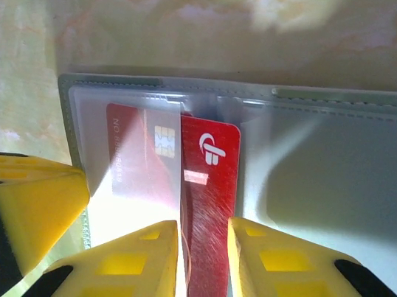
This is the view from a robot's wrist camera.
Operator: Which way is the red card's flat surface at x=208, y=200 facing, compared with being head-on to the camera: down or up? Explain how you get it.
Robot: Normal (right, down, forward): (-0.46, 0.38, -0.80)
Result: down
